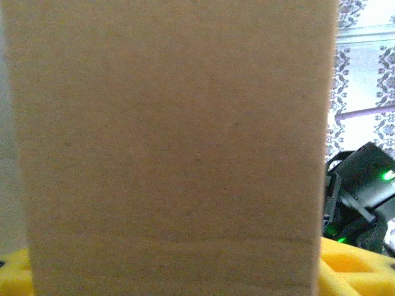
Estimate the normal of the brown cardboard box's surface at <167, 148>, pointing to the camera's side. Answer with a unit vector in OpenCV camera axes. [-0.04, 0.14, -0.99]
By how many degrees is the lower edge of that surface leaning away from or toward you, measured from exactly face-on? 8° away.
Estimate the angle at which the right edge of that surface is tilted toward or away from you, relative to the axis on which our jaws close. 3° toward.
